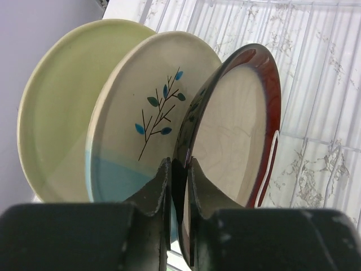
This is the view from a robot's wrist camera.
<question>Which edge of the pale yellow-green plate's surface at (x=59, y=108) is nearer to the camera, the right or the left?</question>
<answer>left</answer>
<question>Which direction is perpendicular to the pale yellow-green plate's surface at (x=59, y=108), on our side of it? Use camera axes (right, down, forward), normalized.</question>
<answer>(0.80, 0.20, -0.57)</answer>
